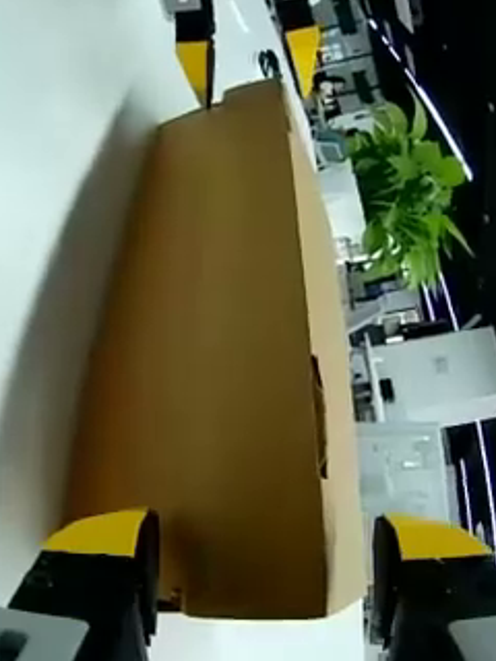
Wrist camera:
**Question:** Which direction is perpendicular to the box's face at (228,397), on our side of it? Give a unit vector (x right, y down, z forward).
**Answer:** [-0.39, -0.52, -0.76]

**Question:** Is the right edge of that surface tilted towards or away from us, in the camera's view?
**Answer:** Towards

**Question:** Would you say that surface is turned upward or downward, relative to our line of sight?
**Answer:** Up

